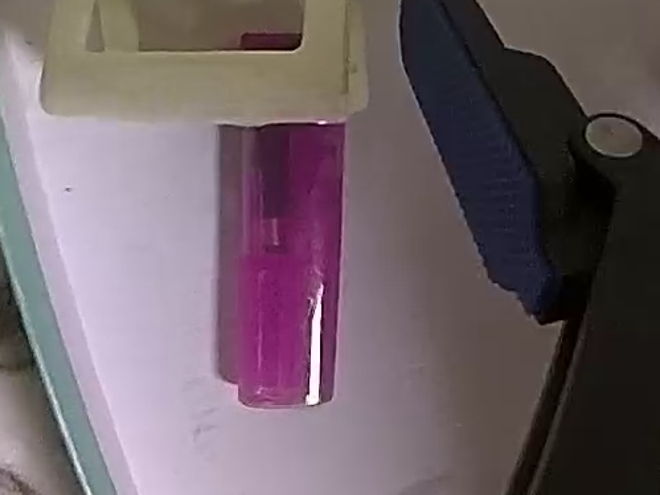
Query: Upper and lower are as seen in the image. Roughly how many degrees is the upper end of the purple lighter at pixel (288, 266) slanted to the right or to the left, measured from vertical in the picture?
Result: To the right by 3°.
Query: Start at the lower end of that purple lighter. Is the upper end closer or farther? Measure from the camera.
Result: Closer.
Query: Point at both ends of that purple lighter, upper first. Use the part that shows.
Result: (293, 122) and (280, 407)
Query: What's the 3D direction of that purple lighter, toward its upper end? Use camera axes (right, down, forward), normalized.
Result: [0.02, -0.95, -0.30]
